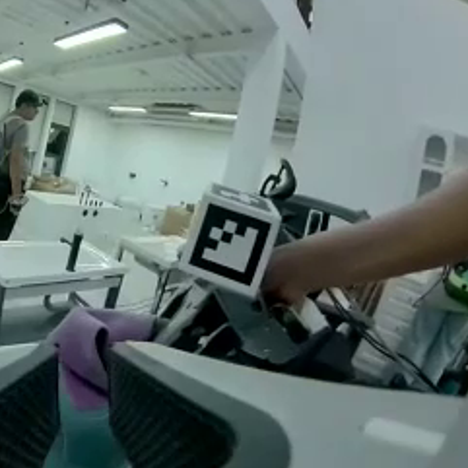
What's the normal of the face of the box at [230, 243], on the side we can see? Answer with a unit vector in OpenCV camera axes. (0.11, -0.01, -0.99)
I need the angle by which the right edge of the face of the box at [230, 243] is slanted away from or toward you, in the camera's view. 6° away from me
